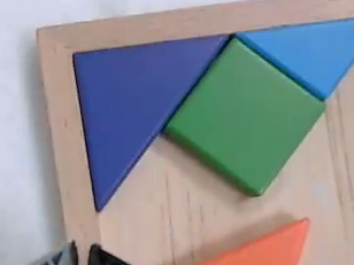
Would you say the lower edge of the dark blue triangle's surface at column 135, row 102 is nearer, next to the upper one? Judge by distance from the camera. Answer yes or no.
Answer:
yes
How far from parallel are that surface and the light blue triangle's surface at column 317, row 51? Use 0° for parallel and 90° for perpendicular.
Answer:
2 degrees
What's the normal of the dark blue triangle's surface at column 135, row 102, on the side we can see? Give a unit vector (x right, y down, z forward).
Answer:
[0.16, -0.16, -0.97]
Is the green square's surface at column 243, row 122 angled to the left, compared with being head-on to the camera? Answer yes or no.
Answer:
no
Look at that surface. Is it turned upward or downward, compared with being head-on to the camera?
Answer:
upward
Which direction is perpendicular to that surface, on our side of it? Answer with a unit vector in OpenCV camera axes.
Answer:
[0.18, -0.15, -0.97]
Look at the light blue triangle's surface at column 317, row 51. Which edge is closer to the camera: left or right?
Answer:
the left edge
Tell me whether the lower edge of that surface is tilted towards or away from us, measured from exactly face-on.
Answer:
towards us
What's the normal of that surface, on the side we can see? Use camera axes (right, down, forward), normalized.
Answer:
[0.18, -0.19, -0.97]
